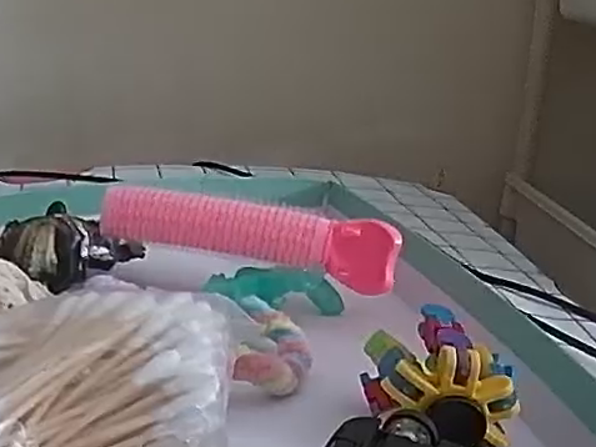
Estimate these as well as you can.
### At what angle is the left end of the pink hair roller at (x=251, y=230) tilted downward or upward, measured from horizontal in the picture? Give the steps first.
Ends: left (x=102, y=207); right (x=397, y=265)
Result: upward by 11°

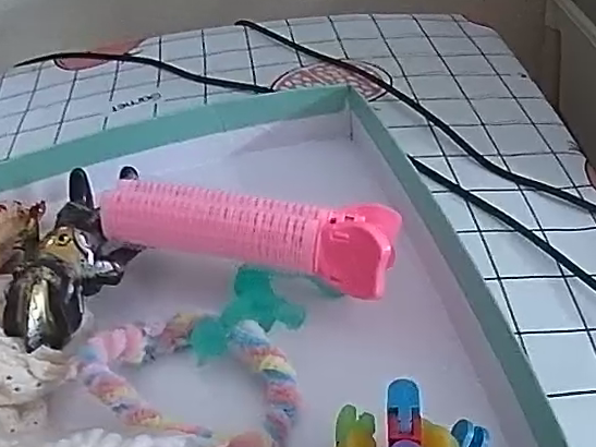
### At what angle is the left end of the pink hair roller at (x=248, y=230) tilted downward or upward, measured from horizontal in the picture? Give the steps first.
Ends: left (x=100, y=209); right (x=394, y=258)
Result: upward by 9°

